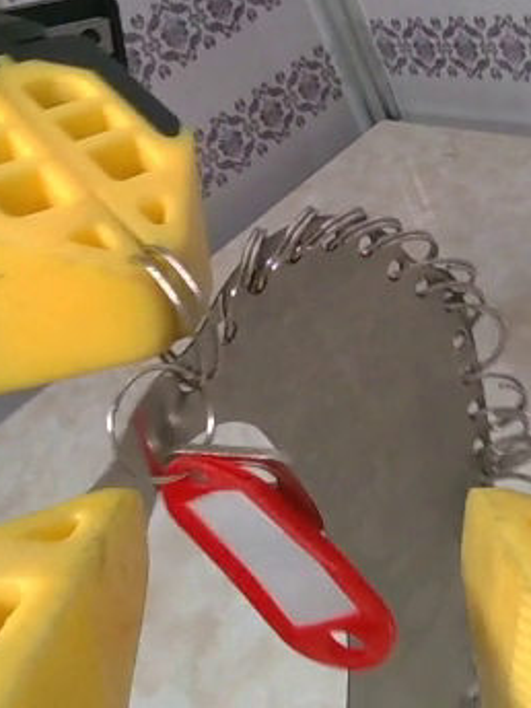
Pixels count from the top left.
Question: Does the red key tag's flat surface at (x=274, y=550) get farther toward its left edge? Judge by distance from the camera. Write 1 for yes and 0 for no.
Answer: 1

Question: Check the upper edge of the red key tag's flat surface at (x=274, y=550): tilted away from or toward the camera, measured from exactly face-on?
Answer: Toward

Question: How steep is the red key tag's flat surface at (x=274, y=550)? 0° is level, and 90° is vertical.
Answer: 82 deg

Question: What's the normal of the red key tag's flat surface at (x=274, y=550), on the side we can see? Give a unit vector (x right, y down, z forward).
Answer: x=-0.19, y=0.55, z=-0.81

